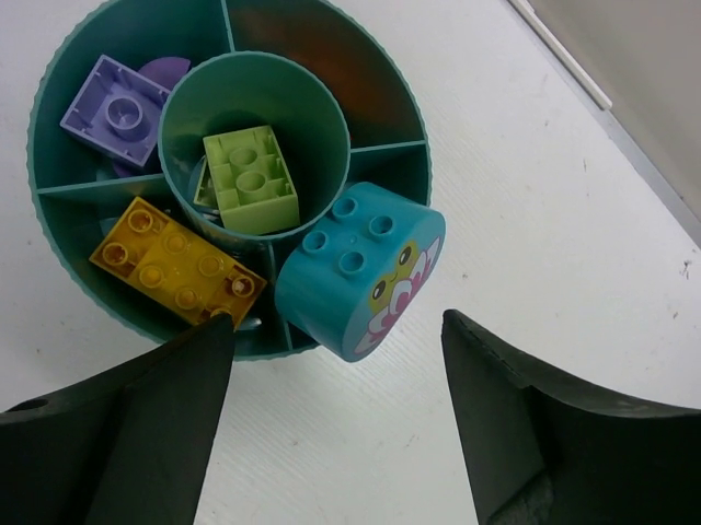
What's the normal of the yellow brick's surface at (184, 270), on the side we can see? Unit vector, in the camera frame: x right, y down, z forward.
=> [0.24, -0.11, -0.96]
